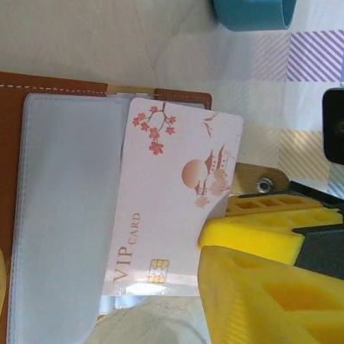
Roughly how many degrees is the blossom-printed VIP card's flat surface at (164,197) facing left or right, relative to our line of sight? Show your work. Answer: Normal (right, down, forward): [0.47, 0.26, -0.84]
Result: 28° right
